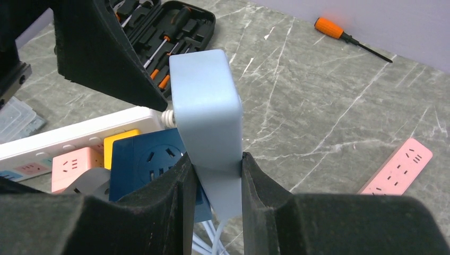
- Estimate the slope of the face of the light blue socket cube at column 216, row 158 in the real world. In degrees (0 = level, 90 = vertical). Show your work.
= Normal (right, down, forward): [0.15, 0.75, -0.64]
Up: [-0.04, -0.40, -0.91]
Result: 74°
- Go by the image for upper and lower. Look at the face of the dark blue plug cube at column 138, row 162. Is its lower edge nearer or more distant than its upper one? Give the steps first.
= Normal (right, down, forward): [-0.03, -0.53, -0.85]
Result: nearer
